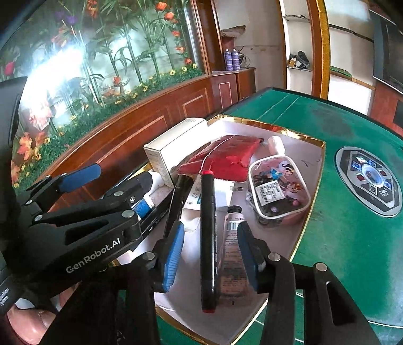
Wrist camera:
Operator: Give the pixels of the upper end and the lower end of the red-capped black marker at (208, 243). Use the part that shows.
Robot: (207, 173) and (209, 312)
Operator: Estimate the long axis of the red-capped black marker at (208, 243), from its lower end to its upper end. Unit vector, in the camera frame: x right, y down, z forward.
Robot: (0.01, -0.86, 0.51)
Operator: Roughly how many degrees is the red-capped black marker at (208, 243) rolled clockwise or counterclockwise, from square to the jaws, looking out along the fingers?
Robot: CCW by 1 degree
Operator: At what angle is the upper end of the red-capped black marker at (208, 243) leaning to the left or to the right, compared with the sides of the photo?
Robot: left by 1 degree
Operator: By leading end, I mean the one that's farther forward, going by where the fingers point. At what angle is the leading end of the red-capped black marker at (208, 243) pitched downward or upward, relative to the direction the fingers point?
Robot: up by 49 degrees
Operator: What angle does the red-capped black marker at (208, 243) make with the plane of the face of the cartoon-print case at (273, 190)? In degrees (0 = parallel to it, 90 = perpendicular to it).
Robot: 15 degrees
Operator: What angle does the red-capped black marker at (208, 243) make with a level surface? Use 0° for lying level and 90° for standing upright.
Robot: 17 degrees
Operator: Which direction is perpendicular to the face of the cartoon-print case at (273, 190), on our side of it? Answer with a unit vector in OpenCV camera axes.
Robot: (-0.36, -0.69, -0.63)
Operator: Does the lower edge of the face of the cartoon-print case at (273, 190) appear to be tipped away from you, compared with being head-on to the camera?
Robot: no
